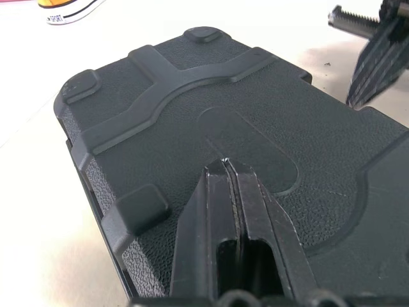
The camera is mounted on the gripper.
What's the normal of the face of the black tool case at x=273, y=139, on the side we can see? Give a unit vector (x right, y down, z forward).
(-0.07, -0.62, -0.78)

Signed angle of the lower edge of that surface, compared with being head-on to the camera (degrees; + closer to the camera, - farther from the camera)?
42

